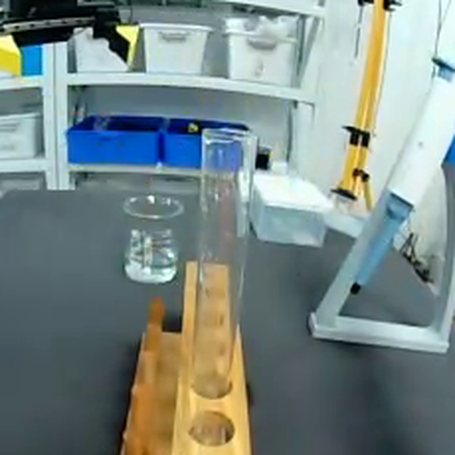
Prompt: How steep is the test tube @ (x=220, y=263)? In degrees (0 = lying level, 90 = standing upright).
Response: 86 degrees

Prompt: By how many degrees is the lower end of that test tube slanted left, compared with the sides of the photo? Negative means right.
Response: 4

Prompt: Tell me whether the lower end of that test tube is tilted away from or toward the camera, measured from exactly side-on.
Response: away from the camera

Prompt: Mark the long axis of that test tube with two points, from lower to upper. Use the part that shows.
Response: (x=209, y=398) and (x=226, y=129)

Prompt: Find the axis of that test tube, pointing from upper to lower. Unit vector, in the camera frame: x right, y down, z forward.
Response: (-0.06, 0.94, 0.33)

